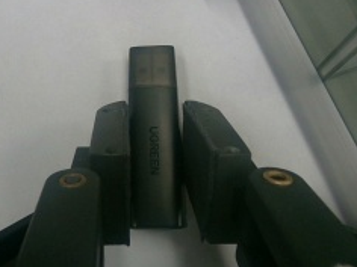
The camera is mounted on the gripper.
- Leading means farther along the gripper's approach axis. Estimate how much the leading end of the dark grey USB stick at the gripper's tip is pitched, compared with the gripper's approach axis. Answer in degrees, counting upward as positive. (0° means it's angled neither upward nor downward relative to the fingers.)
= 55
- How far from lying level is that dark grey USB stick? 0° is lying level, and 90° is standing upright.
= 3°
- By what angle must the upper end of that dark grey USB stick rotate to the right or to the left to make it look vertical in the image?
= turn it 1° to the right
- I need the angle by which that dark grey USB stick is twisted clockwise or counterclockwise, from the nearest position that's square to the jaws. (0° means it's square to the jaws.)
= 0°
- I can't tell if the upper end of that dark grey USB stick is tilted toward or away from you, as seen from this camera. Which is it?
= away from me
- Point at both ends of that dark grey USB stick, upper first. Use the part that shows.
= <153, 46> and <156, 228>
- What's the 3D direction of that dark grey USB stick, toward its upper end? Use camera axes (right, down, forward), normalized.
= (-0.03, -0.95, 0.30)
